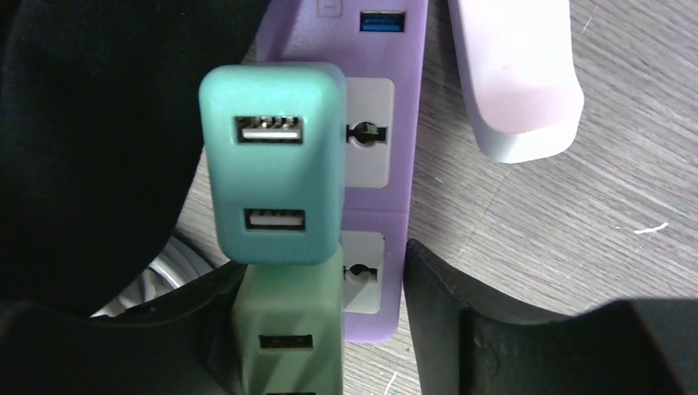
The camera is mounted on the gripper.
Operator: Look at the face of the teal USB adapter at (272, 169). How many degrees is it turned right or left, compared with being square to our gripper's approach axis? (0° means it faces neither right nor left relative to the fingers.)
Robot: 1° right
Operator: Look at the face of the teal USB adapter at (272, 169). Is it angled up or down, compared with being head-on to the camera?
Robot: down
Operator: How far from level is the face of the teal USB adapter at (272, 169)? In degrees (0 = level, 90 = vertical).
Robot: 6°
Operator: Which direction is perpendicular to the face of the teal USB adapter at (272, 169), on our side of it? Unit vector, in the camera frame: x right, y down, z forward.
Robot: (0.03, 0.38, -0.92)
